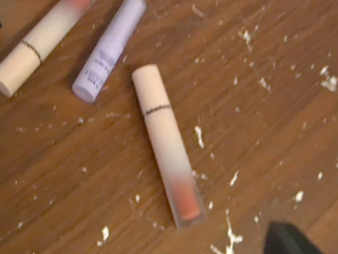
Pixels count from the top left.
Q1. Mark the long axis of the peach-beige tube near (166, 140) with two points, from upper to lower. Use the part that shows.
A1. (144, 66) and (191, 224)

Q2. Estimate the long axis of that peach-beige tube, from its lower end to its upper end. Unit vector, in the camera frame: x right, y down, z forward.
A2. [-0.30, -0.95, 0.13]

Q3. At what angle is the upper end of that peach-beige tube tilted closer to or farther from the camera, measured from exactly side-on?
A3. 6° farther.

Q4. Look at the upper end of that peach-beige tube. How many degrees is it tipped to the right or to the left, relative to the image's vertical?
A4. 16° left.

